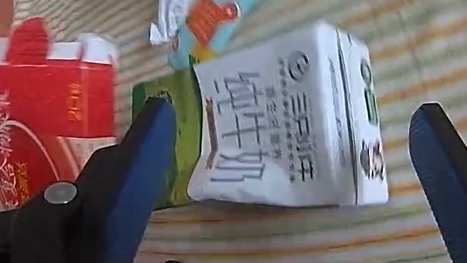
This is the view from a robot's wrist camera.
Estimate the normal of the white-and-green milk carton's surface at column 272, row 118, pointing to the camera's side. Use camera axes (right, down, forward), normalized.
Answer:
[-0.69, 0.02, -0.72]
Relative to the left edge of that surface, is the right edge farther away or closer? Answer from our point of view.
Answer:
Closer.
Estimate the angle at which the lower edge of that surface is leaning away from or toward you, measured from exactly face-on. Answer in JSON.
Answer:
{"direction": "away", "degrees": 1}
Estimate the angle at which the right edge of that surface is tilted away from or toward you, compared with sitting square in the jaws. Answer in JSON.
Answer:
{"direction": "toward", "degrees": 38}
